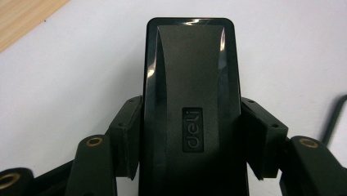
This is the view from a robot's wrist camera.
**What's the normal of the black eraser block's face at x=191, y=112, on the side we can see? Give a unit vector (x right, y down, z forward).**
[0.01, -0.29, -0.96]

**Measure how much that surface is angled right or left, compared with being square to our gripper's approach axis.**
right by 1 deg

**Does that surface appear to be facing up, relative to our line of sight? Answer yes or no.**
yes

